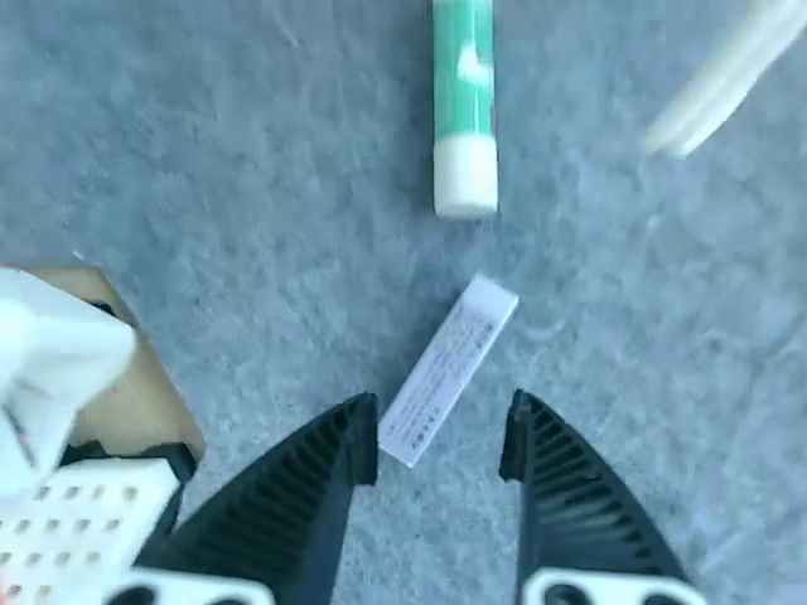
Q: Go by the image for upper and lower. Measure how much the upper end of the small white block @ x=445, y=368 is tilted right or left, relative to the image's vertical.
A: 32 degrees right
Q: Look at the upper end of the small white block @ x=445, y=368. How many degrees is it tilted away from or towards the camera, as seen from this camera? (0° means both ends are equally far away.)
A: 1 degree away from the camera
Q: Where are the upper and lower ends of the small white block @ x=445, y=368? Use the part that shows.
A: x=497, y=283 and x=391, y=456
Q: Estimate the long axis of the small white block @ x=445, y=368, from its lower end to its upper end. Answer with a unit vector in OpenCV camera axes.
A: [0.53, -0.84, 0.07]
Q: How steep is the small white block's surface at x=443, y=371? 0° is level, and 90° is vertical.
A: 1 degree
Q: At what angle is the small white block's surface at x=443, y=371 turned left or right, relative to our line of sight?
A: 1 degree left
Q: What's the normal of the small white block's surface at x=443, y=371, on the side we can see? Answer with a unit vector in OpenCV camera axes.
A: [-0.08, -0.14, -0.99]
